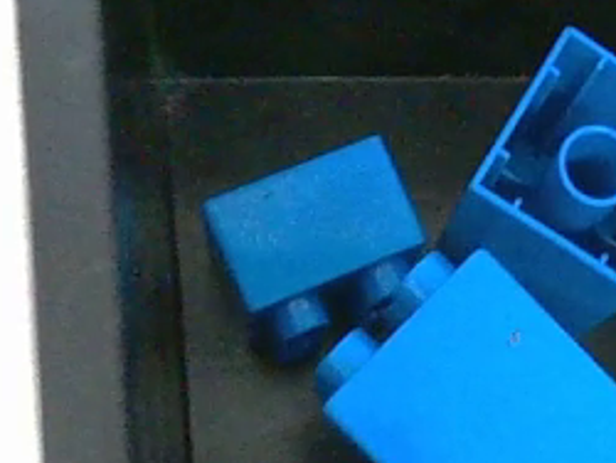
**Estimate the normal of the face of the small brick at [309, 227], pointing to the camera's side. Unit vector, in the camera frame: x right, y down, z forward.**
[0.03, -0.35, -0.94]

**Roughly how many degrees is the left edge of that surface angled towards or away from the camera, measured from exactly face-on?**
Towards the camera by 2°.

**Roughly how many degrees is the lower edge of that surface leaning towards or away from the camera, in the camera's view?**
Towards the camera by 21°.

